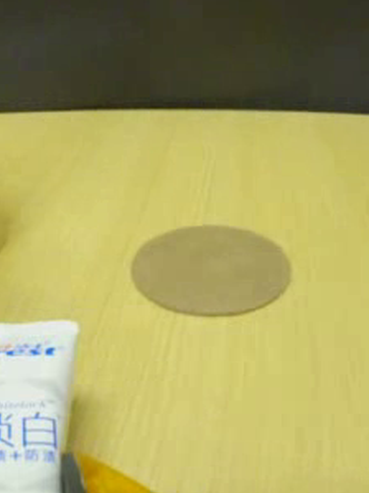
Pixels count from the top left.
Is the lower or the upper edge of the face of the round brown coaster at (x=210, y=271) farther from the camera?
The upper edge.
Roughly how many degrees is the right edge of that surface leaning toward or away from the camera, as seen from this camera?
Away from the camera by 3 deg.
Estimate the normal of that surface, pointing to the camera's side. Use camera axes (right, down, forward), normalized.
(0.00, -0.83, -0.56)
